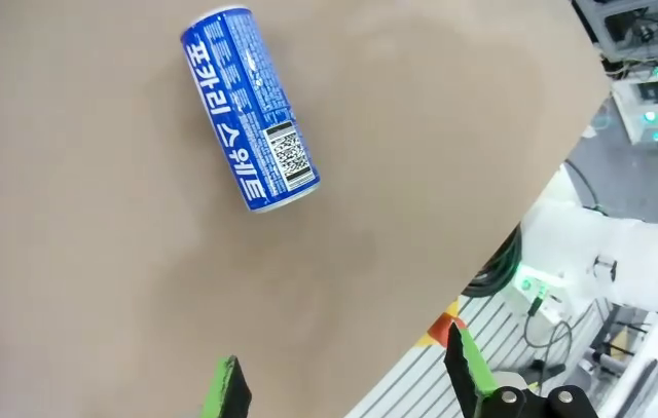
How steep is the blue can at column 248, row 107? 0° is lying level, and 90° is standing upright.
1°

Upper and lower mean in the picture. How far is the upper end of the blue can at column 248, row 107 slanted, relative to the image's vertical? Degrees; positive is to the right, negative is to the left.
-21

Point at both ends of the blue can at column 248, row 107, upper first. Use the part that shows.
column 211, row 11 and column 285, row 204

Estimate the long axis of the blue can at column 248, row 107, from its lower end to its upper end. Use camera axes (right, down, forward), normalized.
[-0.35, -0.92, -0.17]

